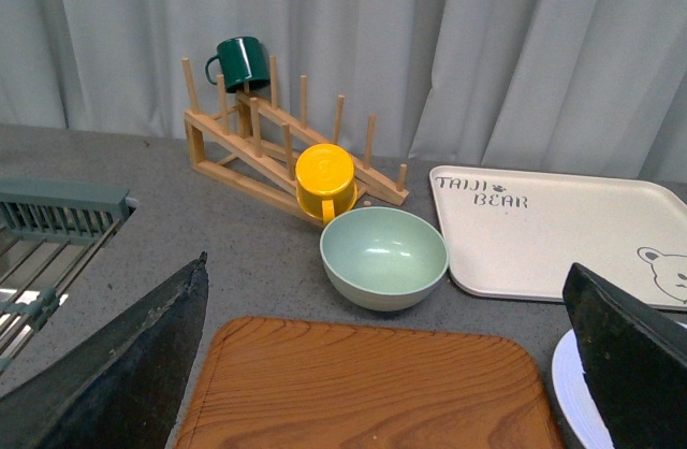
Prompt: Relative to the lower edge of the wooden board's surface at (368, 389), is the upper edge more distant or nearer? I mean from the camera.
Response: More distant.

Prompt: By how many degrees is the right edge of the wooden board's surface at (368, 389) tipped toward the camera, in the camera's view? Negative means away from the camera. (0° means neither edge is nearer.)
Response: -8

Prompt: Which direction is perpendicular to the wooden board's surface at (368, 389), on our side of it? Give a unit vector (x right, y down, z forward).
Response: x=0.07, y=-0.78, z=-0.62

